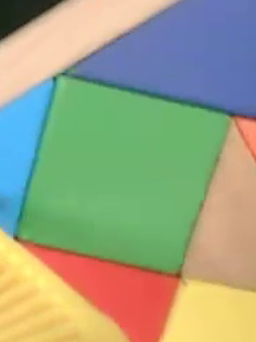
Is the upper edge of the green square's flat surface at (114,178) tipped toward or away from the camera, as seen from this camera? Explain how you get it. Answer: Normal (right, down, forward): [0.30, 0.31, -0.90]
Result: toward
